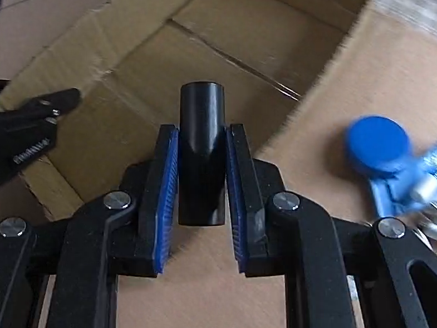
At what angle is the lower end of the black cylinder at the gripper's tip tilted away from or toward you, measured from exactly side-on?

toward by 3°

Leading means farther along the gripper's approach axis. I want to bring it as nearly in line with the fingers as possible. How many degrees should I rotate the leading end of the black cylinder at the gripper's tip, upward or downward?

turn it down by 54°

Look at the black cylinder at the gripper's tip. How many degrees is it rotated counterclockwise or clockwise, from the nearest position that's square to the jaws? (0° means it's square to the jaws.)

0°

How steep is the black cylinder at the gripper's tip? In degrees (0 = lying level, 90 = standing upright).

19°

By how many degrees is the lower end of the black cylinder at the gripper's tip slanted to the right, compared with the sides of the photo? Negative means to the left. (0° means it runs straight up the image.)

0

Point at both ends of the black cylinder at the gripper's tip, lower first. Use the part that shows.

<203, 226> and <202, 81>

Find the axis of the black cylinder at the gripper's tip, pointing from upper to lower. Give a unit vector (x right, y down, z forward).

[0.01, 1.00, -0.02]

